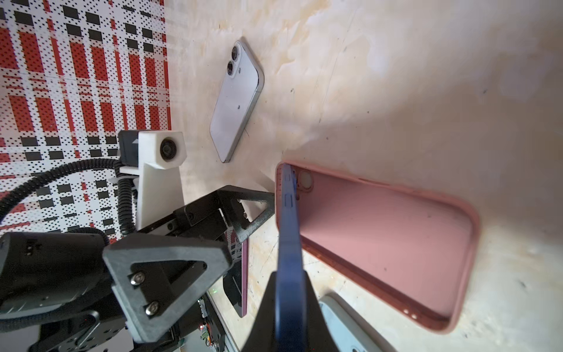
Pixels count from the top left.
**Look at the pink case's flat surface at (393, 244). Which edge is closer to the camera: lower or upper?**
Upper.

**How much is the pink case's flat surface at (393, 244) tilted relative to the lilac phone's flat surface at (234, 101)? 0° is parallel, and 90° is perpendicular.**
1 degree.

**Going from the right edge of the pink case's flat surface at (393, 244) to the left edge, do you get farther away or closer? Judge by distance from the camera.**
Farther away.

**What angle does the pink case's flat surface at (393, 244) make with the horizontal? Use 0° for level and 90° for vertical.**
1 degree.

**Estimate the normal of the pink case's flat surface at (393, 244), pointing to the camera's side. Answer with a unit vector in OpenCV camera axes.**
[-0.75, 0.13, -0.65]

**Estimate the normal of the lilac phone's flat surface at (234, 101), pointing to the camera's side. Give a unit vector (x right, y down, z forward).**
[-0.76, 0.14, -0.64]

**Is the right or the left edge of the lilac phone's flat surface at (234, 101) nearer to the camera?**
Right.

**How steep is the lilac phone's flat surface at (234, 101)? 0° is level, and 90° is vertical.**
1 degree.

